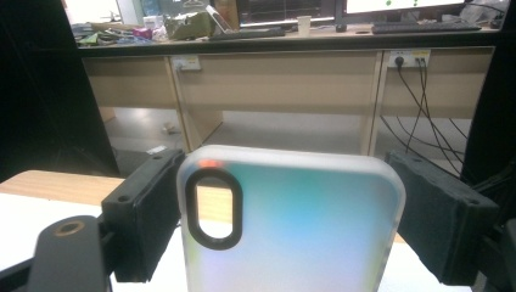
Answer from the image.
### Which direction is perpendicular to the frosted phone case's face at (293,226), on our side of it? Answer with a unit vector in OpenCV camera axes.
(-0.04, 0.34, -0.94)

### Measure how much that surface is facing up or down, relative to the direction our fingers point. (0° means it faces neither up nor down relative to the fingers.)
2° down

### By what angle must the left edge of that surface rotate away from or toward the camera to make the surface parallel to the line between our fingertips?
turn it 3° toward the camera

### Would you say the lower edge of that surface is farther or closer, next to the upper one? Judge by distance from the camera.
farther

